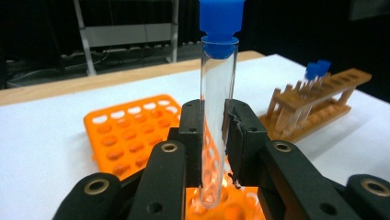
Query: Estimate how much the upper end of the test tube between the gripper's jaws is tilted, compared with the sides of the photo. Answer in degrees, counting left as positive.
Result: -3
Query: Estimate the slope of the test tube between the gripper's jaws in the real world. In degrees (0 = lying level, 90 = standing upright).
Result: 80°
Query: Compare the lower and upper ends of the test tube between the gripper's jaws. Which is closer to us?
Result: The upper end
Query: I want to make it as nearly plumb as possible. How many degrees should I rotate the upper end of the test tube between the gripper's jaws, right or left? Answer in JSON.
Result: {"turn": "right", "degrees": 7}
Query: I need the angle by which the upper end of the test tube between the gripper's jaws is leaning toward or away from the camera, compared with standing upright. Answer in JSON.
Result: {"direction": "away", "degrees": 6}
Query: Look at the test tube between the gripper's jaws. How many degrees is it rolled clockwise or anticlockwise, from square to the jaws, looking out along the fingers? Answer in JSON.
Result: {"direction": "none", "degrees": 0}
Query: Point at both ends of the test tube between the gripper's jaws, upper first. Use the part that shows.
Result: (219, 36) and (210, 208)
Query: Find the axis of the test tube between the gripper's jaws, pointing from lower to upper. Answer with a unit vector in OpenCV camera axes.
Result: x=0.00, y=-0.88, z=-0.48
